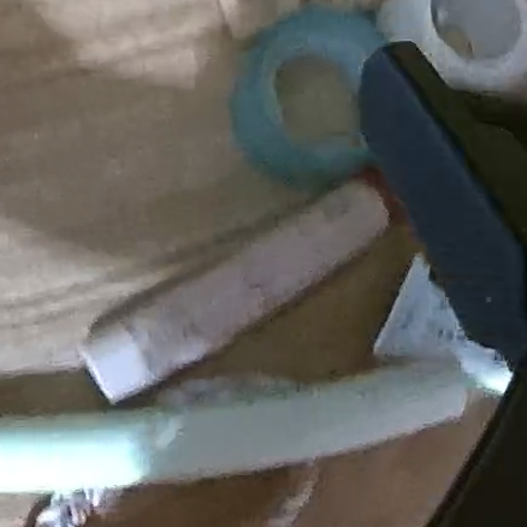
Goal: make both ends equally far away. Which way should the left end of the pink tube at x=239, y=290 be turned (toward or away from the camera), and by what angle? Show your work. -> Ends: left x=86, y=372; right x=383, y=194
Axis, right to left (right, down, forward): [-0.81, 0.51, -0.29]
Result: Turn it 15° away from the camera.
